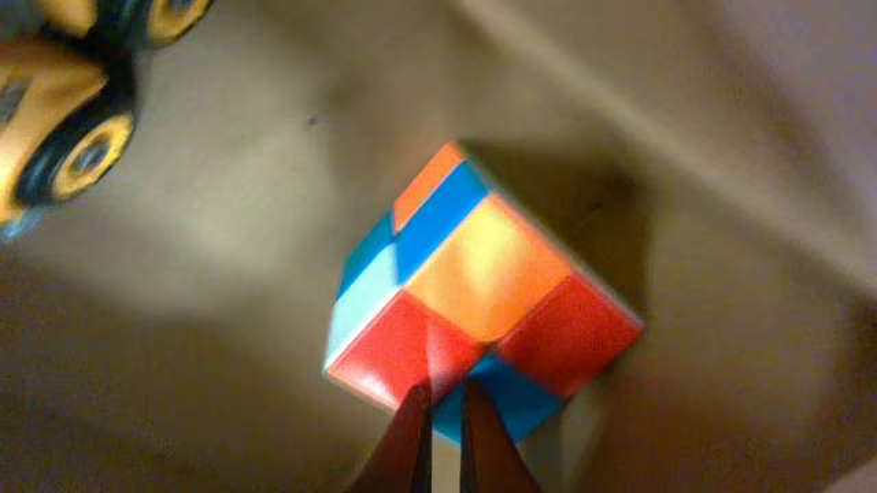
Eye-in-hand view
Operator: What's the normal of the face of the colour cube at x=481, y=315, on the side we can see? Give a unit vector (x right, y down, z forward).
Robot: (0.09, 0.32, -0.94)
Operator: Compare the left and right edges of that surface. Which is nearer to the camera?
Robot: The left edge.
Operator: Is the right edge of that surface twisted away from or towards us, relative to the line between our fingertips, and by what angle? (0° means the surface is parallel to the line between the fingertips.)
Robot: 5 deg away from us.
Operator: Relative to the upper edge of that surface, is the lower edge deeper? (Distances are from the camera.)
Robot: Yes.
